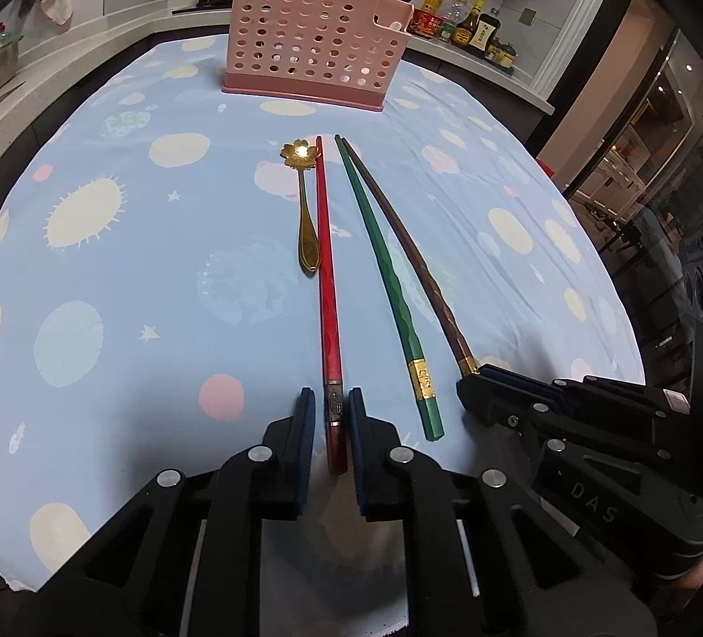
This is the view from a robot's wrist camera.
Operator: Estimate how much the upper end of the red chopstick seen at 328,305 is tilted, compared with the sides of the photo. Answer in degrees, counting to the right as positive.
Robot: -3
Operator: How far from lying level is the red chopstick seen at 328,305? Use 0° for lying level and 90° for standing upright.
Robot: 1°
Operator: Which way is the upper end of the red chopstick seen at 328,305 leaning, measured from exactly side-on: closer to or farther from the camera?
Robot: Farther from the camera
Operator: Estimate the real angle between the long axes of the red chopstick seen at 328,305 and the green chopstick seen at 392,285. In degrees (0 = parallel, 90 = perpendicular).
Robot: 7°
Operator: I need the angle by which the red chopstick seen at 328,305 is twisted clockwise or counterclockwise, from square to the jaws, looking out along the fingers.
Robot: 4° counterclockwise
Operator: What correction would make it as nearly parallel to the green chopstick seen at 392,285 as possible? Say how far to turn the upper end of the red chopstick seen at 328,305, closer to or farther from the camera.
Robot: Turn it 2° closer to the camera
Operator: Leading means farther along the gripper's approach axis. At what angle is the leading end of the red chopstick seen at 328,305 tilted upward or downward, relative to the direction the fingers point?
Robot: 47° upward
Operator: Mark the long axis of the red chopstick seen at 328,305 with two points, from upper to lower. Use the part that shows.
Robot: 318,136 and 338,474
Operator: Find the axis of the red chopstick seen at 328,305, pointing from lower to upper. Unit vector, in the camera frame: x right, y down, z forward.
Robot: (-0.09, -0.89, 0.45)
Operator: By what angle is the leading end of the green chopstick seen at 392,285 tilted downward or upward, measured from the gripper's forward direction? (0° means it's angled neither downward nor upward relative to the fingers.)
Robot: 49° upward
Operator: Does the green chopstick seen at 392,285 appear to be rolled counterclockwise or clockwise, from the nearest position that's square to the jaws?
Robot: Counterclockwise
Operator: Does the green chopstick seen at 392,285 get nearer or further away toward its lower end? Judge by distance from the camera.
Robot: Nearer
